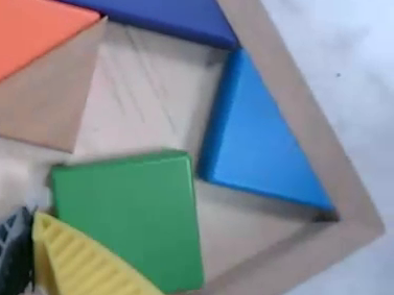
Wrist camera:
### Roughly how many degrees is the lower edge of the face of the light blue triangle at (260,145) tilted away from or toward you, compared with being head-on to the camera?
Away by 5 degrees.

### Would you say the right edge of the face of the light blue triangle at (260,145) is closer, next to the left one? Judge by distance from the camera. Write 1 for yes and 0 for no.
0

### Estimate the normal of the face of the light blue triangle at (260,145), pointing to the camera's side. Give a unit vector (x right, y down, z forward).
(0.37, 0.09, -0.93)

